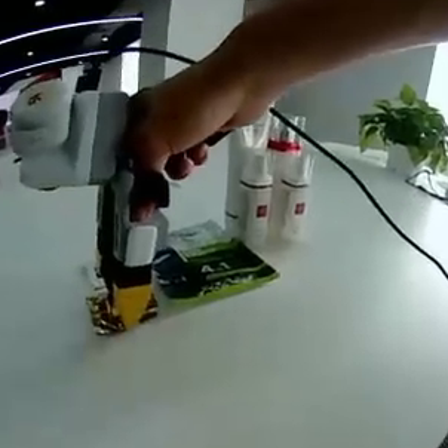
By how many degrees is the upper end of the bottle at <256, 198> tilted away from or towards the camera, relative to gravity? 5 degrees away.
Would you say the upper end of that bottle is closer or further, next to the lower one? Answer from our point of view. Closer.
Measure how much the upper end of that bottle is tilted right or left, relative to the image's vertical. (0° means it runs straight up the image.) 4 degrees right.
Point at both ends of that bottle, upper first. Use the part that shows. <259, 150> and <253, 247>
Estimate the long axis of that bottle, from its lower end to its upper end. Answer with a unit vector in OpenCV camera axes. [0.01, -0.95, -0.31]
